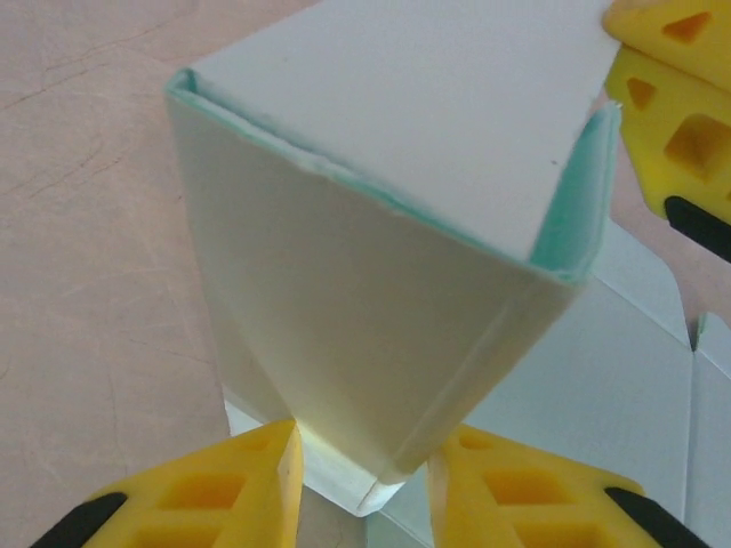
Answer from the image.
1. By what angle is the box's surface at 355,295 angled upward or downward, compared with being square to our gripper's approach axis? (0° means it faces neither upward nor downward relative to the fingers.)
18° downward
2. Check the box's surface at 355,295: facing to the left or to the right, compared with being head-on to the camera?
To the left
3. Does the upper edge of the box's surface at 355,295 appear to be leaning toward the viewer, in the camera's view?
Yes
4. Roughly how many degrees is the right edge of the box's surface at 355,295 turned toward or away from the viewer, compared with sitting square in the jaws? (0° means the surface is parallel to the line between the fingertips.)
27° toward the viewer
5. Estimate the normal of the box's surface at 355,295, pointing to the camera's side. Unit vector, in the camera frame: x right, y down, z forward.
[-0.44, 0.63, -0.64]
